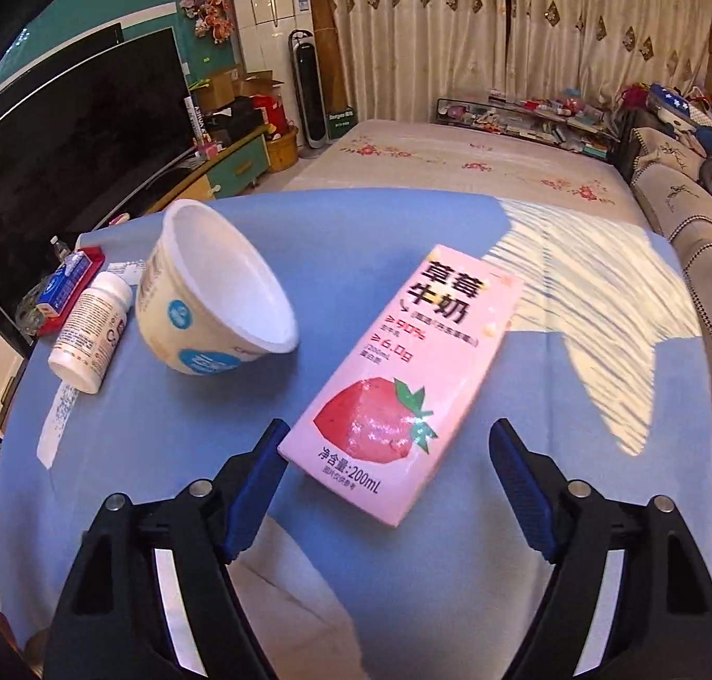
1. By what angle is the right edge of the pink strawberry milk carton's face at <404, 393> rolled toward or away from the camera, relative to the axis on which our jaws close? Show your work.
Normal (right, down, forward): x=-0.07, y=-0.53, z=-0.84
Line between the fingertips: x=0.99, y=0.00, z=-0.10
Result: Away by 1 degree.
